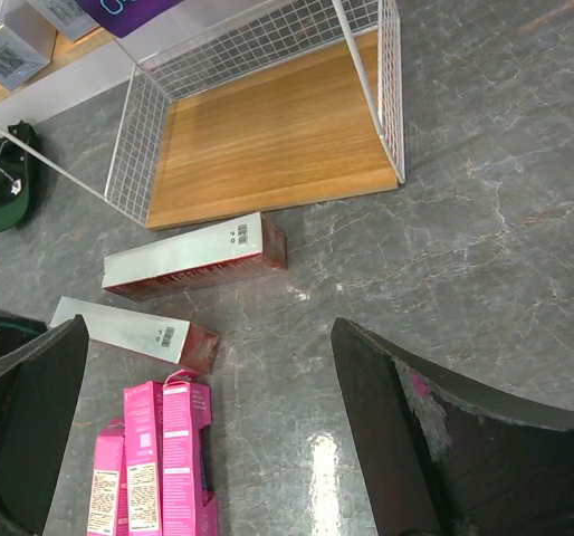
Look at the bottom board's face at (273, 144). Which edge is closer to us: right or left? Right
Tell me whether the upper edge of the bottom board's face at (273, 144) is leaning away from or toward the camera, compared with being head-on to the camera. Away
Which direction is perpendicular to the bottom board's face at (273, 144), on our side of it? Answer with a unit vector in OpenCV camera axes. x=-0.39, y=-0.34, z=-0.86
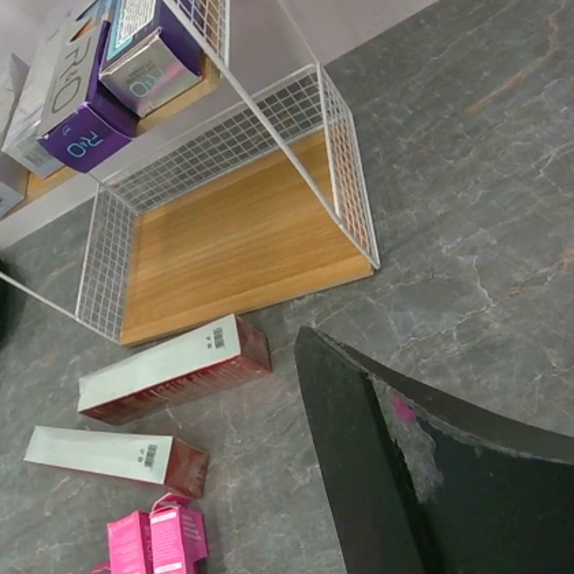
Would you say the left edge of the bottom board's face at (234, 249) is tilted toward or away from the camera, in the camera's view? Away
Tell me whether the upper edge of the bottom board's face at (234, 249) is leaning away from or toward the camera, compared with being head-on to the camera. Away
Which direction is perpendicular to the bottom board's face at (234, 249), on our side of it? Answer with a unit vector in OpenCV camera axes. x=-0.46, y=-0.43, z=-0.77
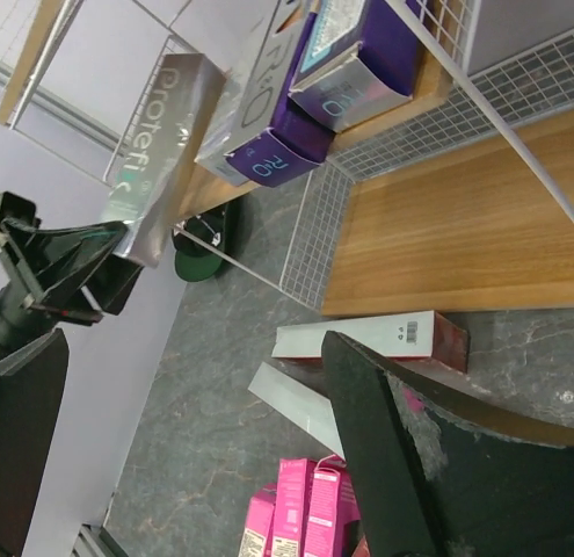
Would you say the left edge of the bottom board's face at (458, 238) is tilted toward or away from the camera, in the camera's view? Away
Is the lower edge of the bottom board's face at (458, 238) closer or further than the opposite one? Closer
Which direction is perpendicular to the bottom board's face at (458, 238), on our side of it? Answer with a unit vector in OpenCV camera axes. x=-0.70, y=-0.41, z=-0.59
